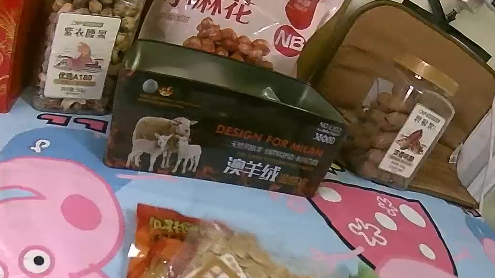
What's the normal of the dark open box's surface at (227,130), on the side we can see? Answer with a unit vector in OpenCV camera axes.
x=0.20, y=0.44, z=-0.87
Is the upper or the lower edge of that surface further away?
The lower edge
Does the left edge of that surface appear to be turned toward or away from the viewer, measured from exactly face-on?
Toward the viewer
